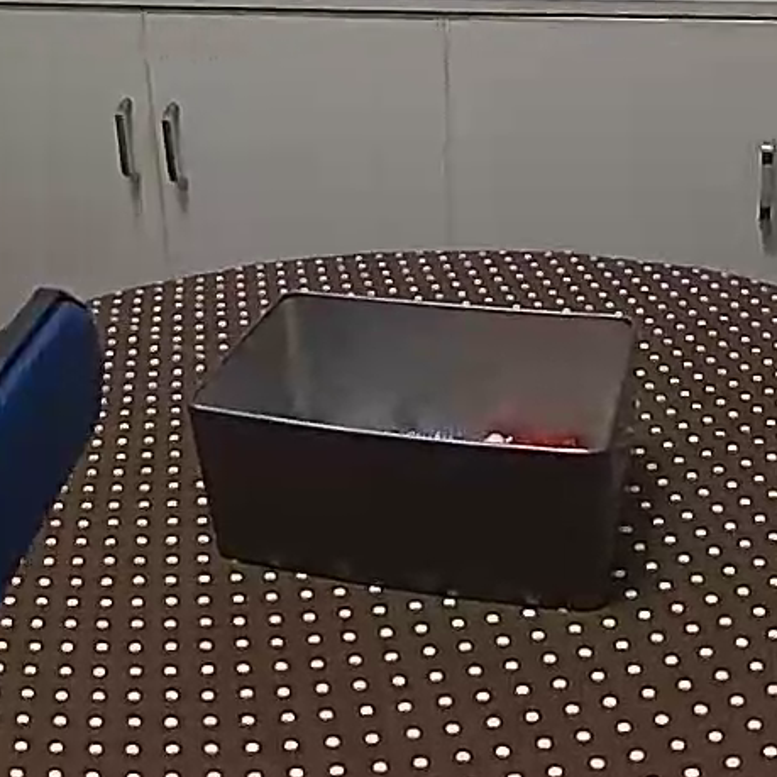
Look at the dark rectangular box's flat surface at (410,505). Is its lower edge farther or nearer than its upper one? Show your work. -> Normal (right, down, forward): [-0.34, 0.49, -0.80]
Result: farther
